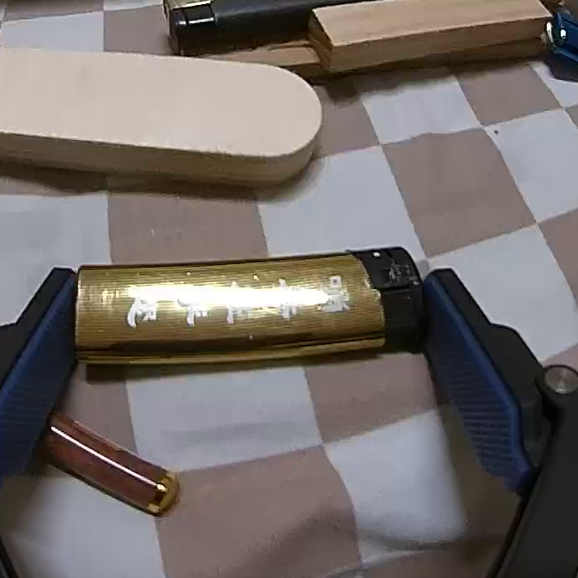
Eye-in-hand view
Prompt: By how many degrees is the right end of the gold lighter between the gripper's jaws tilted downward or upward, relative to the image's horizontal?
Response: up by 4°

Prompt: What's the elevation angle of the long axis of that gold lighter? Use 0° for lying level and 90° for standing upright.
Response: 1°

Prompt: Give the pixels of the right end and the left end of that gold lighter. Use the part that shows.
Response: (421, 297) and (73, 318)

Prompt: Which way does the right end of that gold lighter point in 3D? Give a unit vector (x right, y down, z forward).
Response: [0.99, -0.07, 0.15]

